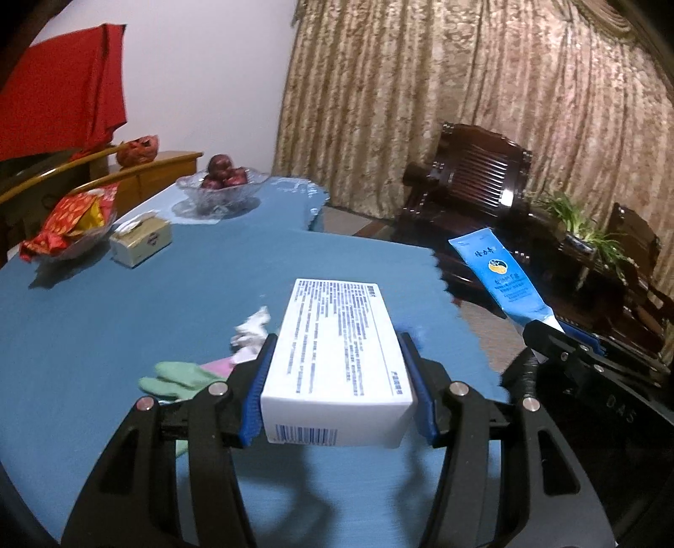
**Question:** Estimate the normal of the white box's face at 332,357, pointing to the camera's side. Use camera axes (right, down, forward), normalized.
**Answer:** x=0.07, y=-0.92, z=-0.38

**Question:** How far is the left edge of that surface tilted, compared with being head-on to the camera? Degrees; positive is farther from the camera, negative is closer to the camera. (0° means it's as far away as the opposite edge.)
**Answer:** -5

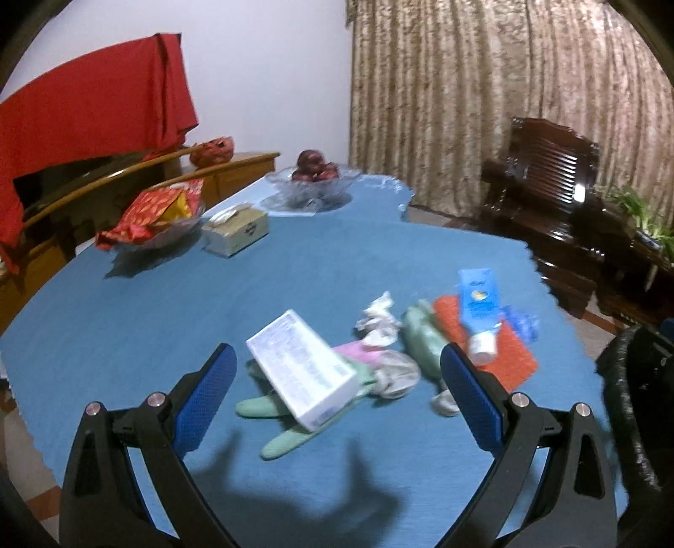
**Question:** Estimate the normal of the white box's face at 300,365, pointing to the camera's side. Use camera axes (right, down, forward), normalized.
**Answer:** x=-0.26, y=-0.75, z=-0.60

